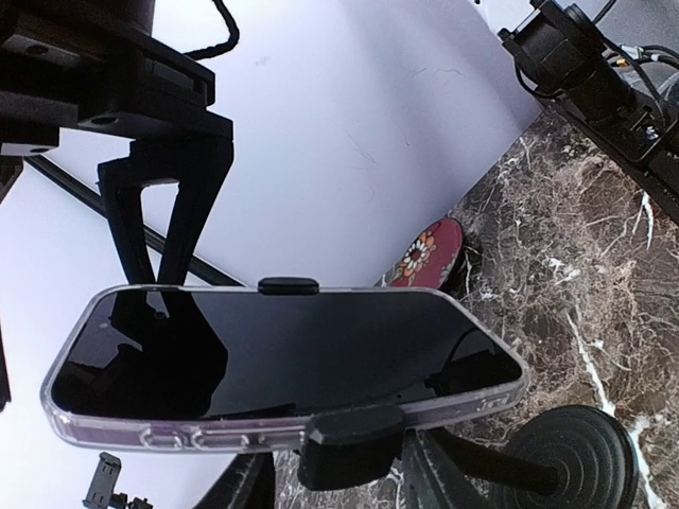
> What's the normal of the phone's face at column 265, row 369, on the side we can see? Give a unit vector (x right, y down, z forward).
[0.14, -0.92, -0.36]
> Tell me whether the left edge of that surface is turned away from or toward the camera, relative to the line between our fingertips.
Toward
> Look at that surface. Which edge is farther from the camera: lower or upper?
Upper
